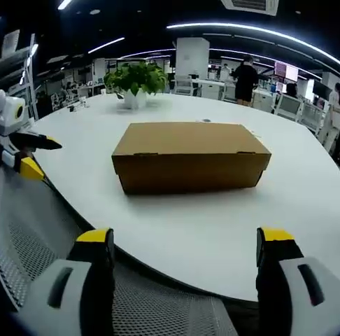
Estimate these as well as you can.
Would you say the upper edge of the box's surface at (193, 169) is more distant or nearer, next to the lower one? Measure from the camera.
Nearer
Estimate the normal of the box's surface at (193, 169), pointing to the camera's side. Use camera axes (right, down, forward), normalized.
x=0.01, y=0.63, z=-0.77
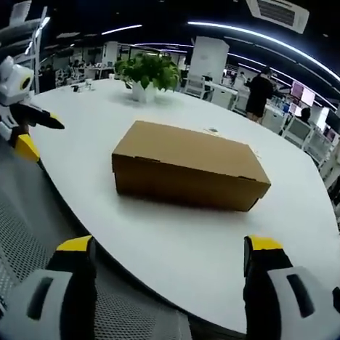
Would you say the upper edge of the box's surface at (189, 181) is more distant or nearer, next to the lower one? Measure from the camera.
Nearer
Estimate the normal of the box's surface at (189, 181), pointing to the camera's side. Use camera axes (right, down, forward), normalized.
x=-0.09, y=0.63, z=-0.77
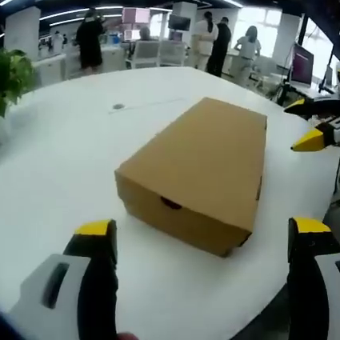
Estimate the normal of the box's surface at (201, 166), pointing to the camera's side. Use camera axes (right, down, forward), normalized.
x=0.04, y=-0.71, z=-0.70
